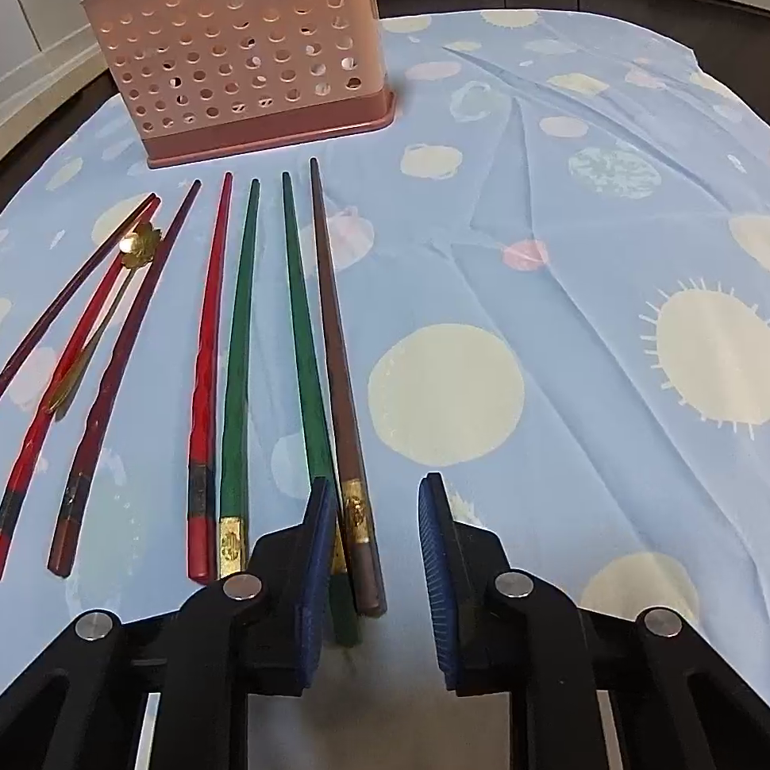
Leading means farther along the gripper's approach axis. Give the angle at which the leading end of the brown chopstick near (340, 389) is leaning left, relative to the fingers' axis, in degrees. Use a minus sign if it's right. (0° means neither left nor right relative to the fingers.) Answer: 11
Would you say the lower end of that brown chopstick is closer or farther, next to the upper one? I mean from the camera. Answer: closer
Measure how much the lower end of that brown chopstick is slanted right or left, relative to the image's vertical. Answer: right by 7 degrees
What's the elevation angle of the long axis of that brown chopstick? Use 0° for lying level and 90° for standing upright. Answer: 1 degree
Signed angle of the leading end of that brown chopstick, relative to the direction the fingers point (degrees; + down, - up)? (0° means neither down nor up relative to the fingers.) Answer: -36
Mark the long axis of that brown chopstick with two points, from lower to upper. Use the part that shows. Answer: (372, 618) and (314, 159)
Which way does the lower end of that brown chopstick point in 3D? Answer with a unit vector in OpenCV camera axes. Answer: (0.15, 0.79, -0.60)
